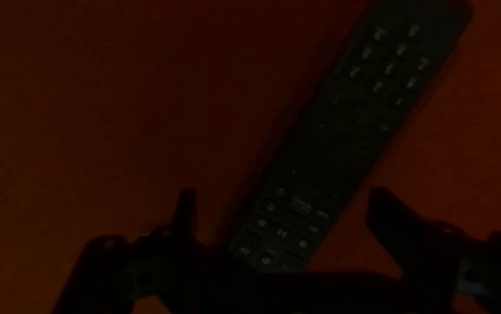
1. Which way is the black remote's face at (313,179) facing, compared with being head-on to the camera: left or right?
right
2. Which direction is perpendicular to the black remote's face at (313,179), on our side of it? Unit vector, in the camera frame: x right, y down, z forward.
(0.10, 0.14, -0.99)
